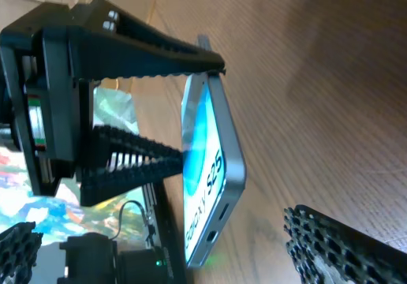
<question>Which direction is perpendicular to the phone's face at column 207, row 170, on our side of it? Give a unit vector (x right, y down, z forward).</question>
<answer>[-0.97, -0.14, -0.20]</answer>
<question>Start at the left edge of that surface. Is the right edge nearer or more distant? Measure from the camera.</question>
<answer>Nearer.</answer>
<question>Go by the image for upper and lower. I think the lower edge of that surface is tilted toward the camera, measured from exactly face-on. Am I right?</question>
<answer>Yes.</answer>
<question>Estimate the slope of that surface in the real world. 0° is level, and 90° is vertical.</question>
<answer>19°.</answer>
